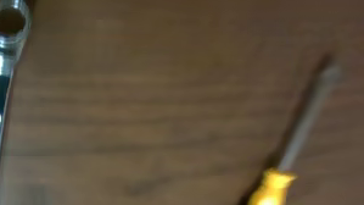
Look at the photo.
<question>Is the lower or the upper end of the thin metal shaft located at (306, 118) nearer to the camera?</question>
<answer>the upper end</answer>
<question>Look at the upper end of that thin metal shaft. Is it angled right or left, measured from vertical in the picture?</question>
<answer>right</answer>
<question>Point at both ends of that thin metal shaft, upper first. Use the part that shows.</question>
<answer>(333, 60) and (281, 171)</answer>
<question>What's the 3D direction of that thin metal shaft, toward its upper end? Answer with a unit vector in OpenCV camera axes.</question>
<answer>[0.26, -0.95, -0.17]</answer>
